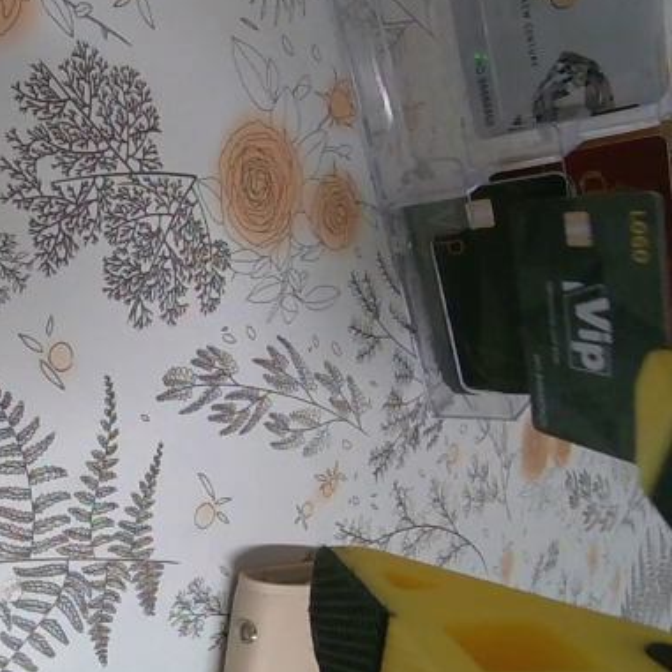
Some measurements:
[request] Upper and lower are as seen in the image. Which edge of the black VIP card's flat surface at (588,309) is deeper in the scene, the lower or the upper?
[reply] The lower edge
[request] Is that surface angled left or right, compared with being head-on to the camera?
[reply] Left
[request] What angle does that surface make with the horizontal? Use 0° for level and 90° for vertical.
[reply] 73 deg
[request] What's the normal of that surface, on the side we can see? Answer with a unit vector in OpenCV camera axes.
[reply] (-0.76, 0.29, -0.58)
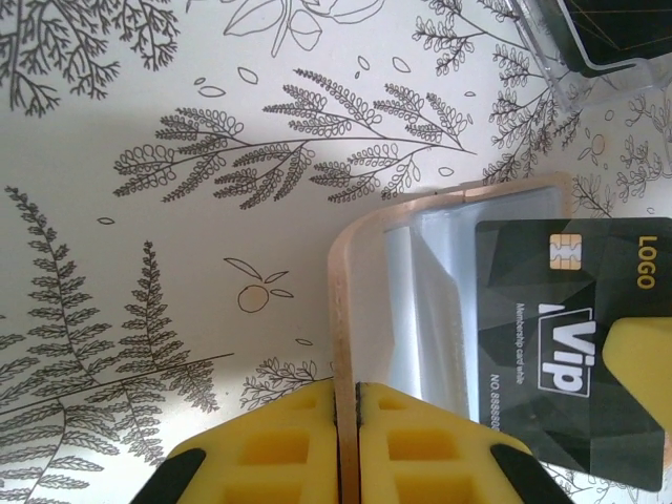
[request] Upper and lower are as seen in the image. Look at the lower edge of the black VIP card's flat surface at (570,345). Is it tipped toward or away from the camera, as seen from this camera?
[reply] Away from the camera
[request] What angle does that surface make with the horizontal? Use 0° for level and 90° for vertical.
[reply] 61 deg
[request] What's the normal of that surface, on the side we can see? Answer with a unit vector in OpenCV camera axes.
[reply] (-0.55, 0.14, -0.83)
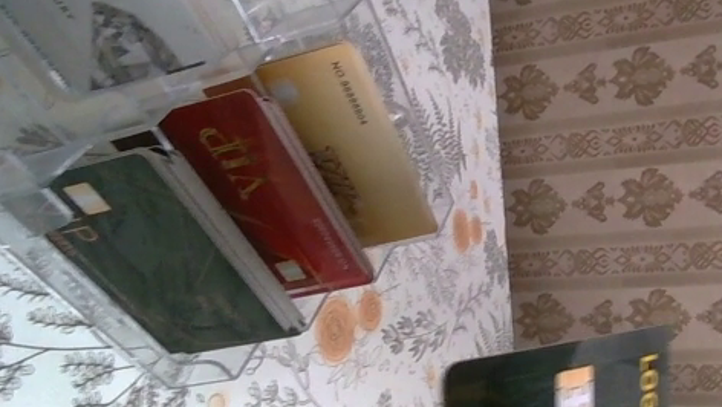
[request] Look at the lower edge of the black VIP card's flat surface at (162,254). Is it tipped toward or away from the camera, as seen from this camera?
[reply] Away from the camera
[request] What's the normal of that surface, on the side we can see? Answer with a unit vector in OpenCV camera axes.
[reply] (-0.12, 0.60, -0.79)
